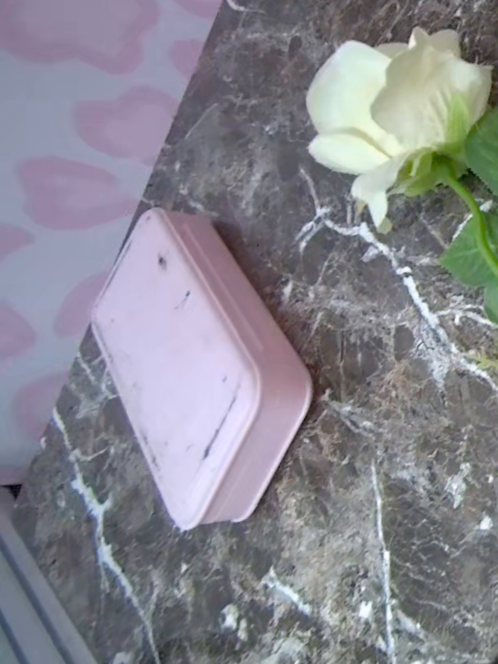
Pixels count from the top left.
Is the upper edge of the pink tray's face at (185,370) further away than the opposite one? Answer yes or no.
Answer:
yes
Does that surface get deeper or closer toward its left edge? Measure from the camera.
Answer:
deeper
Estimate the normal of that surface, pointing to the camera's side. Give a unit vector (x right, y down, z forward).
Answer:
x=-0.90, y=-0.15, z=-0.41
